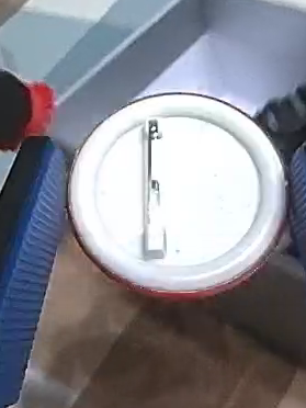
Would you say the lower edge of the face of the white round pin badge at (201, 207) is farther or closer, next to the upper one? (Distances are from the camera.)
Closer
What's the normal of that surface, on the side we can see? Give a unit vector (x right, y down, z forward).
[-0.04, -0.34, -0.94]
